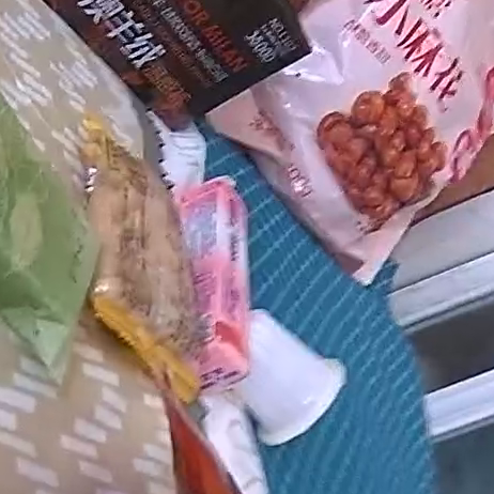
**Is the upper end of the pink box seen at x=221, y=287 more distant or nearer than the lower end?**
More distant

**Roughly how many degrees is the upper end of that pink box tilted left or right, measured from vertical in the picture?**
4 deg left

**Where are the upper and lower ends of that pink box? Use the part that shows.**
x=213, y=177 and x=230, y=396

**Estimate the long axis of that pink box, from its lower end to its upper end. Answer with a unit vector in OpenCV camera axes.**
[-0.07, -0.60, 0.80]

